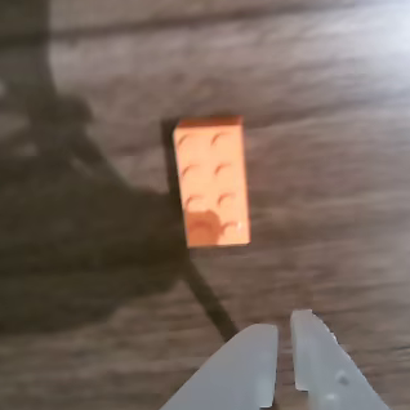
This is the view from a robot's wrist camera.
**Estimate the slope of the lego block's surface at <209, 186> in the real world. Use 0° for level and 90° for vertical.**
2°

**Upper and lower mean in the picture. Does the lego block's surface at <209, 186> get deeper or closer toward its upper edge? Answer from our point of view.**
Closer

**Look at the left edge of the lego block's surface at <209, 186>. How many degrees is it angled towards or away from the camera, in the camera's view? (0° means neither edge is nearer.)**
2° away from the camera

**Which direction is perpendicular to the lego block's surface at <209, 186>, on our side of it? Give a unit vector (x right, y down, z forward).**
[-0.05, 0.36, -0.93]

